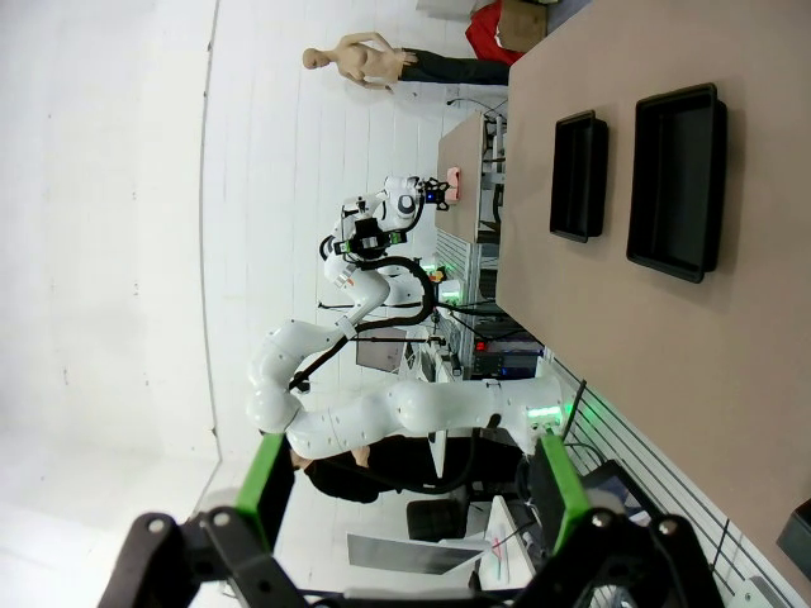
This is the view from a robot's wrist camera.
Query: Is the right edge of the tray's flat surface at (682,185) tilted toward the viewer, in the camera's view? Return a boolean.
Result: true
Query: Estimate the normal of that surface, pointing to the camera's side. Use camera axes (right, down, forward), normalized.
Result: [-0.99, -0.02, -0.11]
